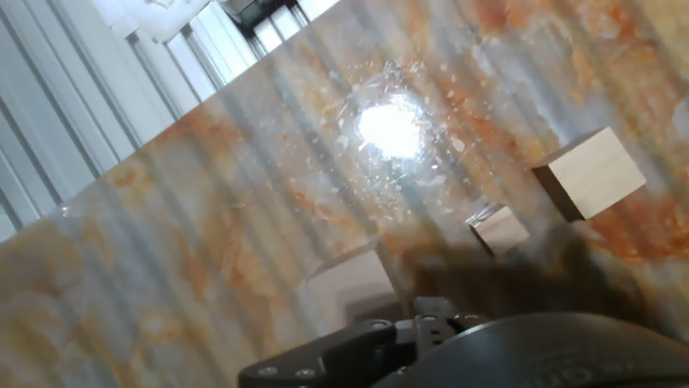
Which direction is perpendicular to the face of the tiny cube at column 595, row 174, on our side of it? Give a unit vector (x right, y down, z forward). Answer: x=-0.10, y=0.00, z=-0.99
